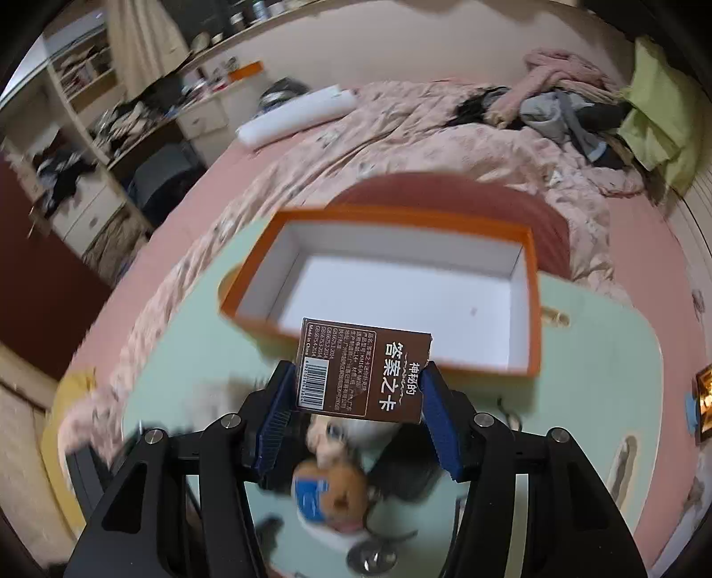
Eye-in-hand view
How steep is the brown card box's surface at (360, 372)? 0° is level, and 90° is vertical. 22 deg
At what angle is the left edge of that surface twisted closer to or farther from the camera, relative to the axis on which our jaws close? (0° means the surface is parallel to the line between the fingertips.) closer by 2 deg
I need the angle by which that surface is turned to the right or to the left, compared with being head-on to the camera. right by 3 deg
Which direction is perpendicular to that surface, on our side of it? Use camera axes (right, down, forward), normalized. x=0.04, y=-0.28, z=-0.96
